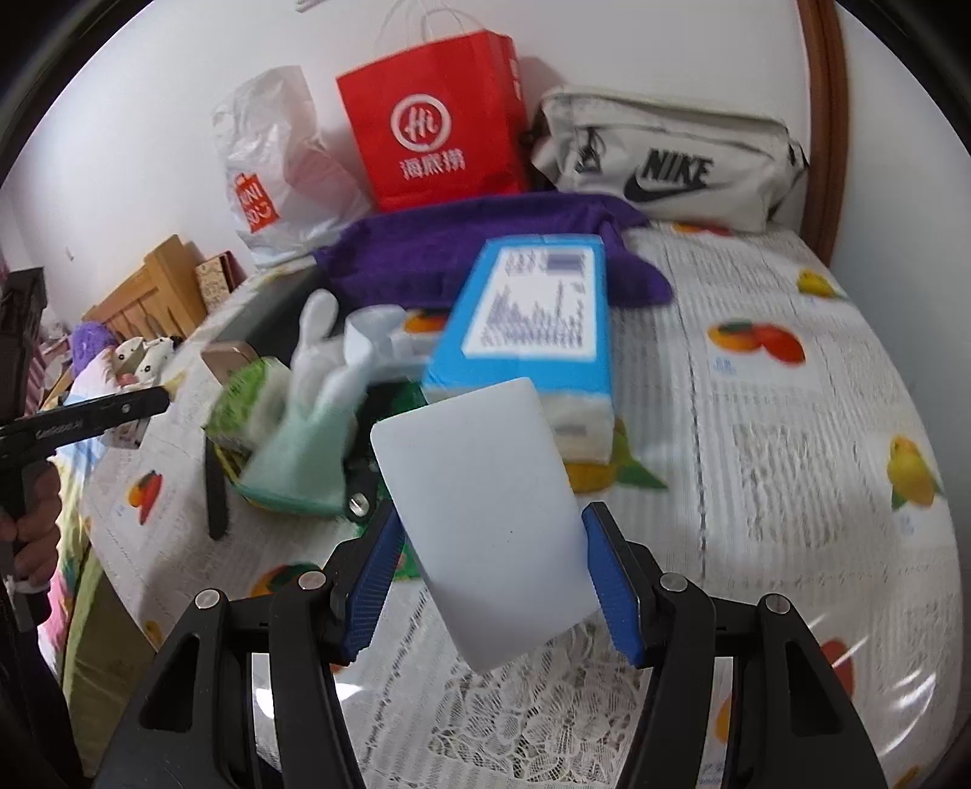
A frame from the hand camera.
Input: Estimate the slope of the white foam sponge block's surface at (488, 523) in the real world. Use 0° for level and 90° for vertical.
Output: 37°.
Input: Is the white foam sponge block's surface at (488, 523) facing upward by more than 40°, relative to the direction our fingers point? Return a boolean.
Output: False
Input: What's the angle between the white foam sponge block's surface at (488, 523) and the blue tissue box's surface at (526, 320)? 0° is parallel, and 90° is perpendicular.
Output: 35°.
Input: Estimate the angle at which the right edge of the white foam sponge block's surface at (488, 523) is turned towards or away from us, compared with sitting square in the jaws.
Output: 8° away.
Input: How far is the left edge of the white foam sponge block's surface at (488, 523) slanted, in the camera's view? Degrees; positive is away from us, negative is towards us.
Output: -7
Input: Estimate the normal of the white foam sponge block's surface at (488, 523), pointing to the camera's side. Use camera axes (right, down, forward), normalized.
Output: (0.12, -0.21, -0.97)
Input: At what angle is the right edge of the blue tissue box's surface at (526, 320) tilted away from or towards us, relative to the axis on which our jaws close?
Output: 10° towards.
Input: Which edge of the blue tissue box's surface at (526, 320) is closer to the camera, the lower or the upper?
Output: Lower.
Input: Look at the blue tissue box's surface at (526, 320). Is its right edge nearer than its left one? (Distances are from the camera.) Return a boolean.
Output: True
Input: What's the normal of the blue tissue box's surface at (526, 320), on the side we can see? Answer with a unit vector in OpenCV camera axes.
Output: (-0.18, -0.66, -0.73)
